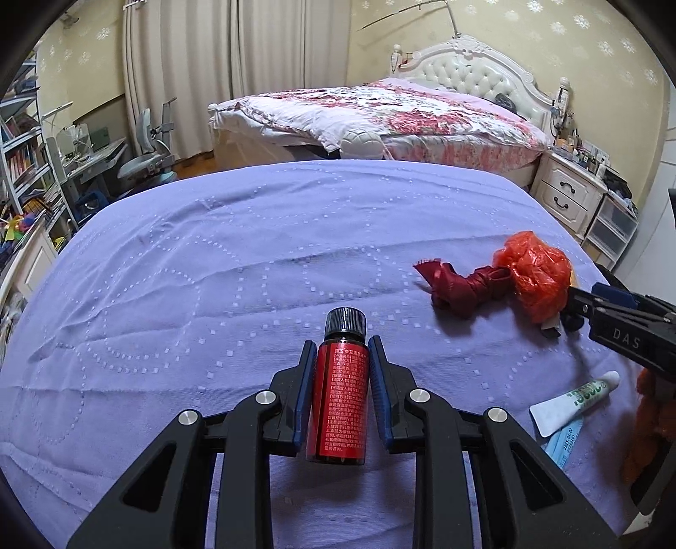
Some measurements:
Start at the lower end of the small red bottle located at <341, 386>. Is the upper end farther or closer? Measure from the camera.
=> farther
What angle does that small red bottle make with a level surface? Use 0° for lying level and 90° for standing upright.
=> 5 degrees
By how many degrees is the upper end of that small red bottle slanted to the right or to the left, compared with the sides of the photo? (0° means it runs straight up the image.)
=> 5 degrees to the right
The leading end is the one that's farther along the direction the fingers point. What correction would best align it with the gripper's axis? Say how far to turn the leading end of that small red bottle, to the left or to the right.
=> turn it 6 degrees to the left
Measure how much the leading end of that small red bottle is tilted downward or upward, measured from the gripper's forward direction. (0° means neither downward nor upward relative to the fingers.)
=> 36 degrees upward
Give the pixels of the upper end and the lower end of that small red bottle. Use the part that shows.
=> <348, 307> and <333, 463>
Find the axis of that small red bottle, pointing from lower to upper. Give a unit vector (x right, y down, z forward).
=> x=0.10, y=-0.76, z=0.65
